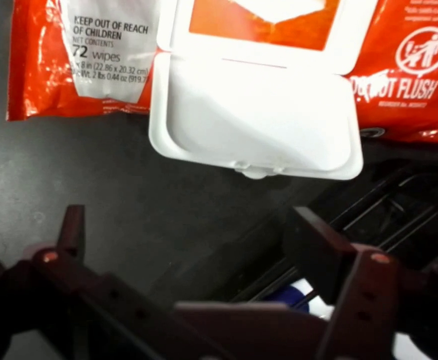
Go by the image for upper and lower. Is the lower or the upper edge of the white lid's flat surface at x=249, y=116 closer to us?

the lower edge

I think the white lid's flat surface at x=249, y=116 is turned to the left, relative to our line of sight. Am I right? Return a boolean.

false

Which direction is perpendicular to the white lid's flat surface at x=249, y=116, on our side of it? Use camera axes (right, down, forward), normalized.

(0.30, -0.30, -0.91)

